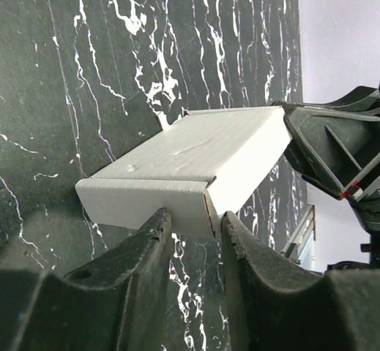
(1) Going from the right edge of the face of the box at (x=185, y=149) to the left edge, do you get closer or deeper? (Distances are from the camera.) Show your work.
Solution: Normal (right, down, forward): [-0.22, -0.89, -0.40]
Result: Deeper
